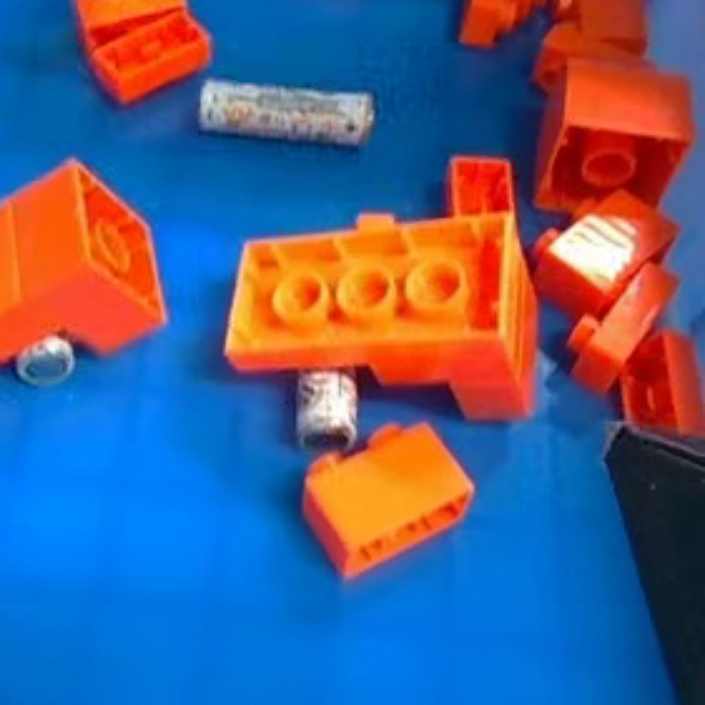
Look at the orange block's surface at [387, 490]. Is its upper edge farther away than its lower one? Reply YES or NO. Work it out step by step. Normal (right, down, forward): x=0.09, y=-0.53, z=-0.84
Result: YES
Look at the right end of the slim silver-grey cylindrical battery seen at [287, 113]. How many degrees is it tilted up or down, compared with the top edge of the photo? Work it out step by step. Ends: right [374, 120]; left [200, 105]
Result: down by 5°
